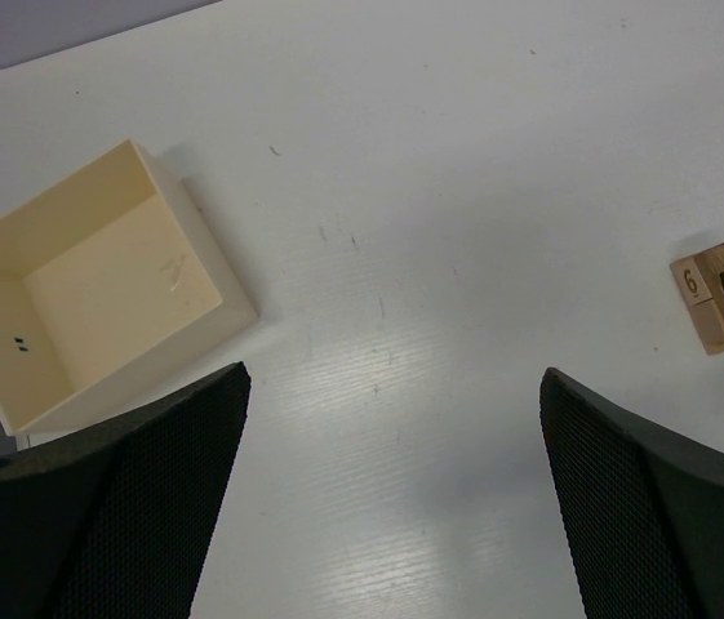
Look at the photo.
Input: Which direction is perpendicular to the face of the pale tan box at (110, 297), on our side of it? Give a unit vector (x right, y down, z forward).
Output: x=-0.18, y=-0.17, z=-0.97
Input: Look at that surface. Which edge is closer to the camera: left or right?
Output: Right.
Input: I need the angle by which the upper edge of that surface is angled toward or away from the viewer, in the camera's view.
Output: Away by 14 degrees.
